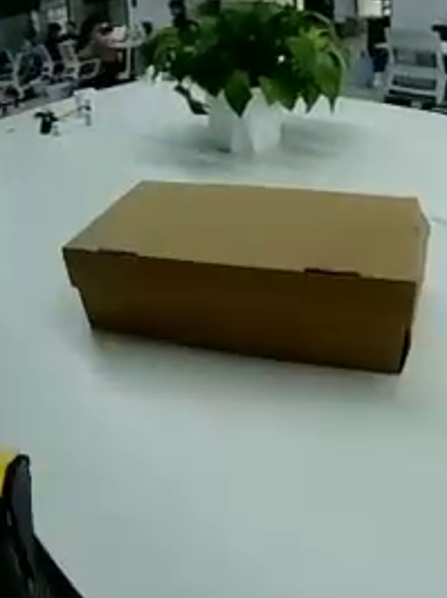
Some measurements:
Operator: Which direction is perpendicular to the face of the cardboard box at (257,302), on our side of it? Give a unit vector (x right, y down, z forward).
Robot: (-0.34, 0.59, -0.73)
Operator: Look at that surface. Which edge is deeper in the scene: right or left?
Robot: left
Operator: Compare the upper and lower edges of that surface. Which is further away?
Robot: lower
